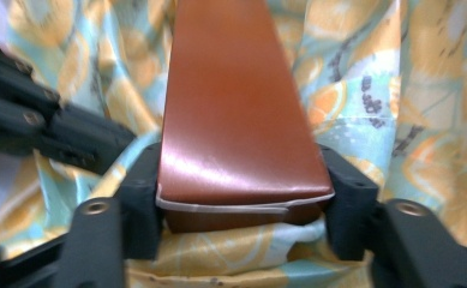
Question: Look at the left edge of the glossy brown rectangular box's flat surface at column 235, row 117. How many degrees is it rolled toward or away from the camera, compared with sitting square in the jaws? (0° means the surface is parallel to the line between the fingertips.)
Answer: 0 degrees

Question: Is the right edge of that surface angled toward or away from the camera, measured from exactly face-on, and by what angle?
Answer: away from the camera by 6 degrees

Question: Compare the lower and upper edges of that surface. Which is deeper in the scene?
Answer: the upper edge

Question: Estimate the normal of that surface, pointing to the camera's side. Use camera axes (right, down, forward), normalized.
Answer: (0.07, -0.59, -0.80)

